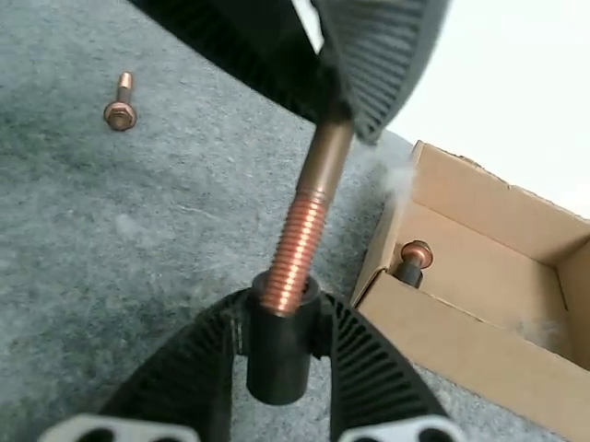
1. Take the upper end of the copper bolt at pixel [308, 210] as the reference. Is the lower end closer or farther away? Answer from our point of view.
Closer.
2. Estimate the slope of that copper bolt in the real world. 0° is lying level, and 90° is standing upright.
41°.
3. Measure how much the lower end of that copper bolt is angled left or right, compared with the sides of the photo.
18° left.
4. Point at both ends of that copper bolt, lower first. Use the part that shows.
[275, 314] and [343, 104]
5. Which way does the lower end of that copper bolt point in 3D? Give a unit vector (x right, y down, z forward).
x=-0.31, y=0.94, z=-0.16
